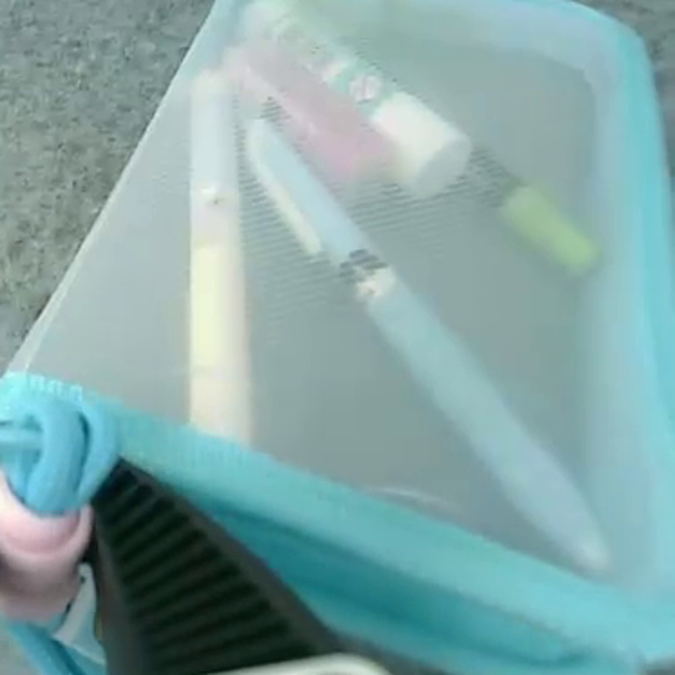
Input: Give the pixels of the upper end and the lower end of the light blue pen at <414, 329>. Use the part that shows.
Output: <251, 122> and <603, 570>
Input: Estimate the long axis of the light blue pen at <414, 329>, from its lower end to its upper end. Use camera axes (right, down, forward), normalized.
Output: [-0.52, -0.77, 0.37]
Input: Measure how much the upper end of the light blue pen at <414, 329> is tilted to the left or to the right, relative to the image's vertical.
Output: 38 degrees to the left
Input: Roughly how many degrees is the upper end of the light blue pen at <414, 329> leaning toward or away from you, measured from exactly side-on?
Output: 21 degrees away from me
